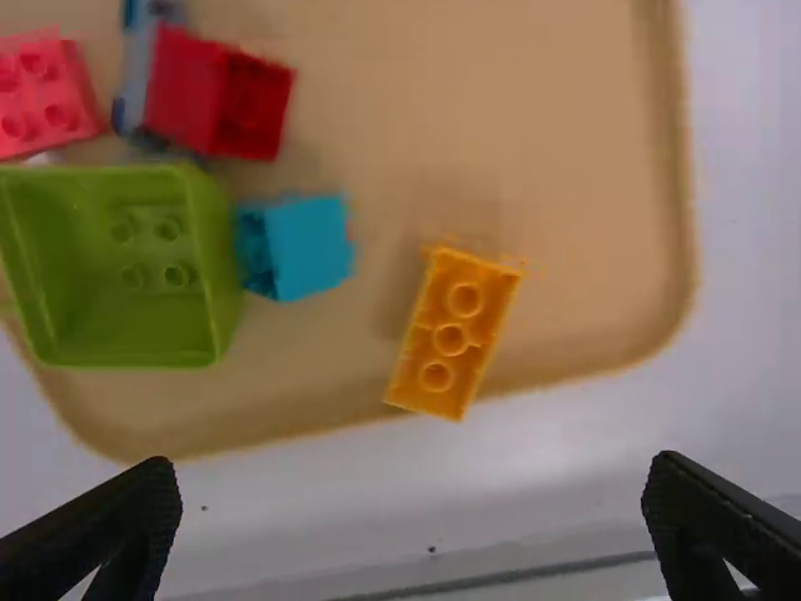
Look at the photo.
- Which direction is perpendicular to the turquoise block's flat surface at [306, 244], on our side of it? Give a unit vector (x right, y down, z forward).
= (0.58, 0.22, -0.79)
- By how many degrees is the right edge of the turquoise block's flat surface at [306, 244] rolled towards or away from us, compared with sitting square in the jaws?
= 37 degrees away from us
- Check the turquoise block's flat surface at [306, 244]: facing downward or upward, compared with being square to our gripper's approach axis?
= Upward
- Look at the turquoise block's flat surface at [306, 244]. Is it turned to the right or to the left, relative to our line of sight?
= To the right
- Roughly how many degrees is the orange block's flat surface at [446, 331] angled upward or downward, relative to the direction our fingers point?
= 6 degrees upward
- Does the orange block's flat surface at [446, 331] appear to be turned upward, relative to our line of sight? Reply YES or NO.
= NO
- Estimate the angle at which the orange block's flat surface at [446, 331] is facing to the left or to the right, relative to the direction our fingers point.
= 6 degrees to the left
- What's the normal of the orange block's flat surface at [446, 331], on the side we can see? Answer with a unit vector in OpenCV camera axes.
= (-0.12, 0.34, -0.93)
